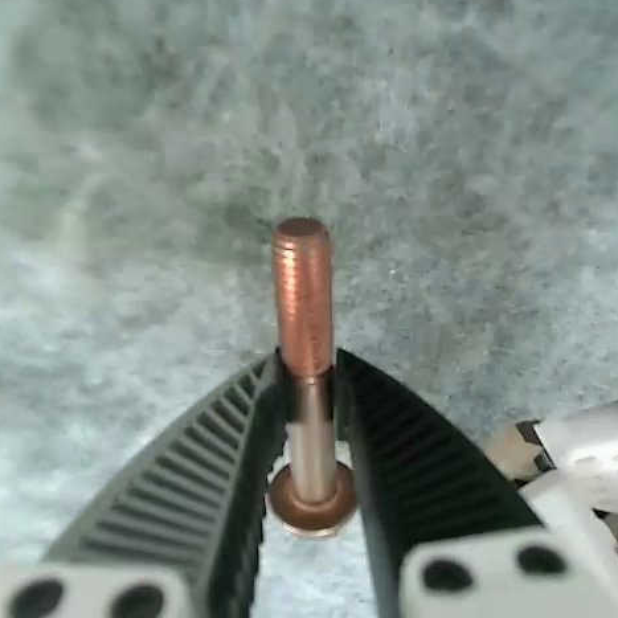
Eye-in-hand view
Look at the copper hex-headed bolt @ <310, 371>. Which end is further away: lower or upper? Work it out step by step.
Ends: upper <299, 217>; lower <321, 535>
Axis, lower to upper (right, down, forward): x=-0.06, y=-0.87, z=-0.50
Result: Lower.

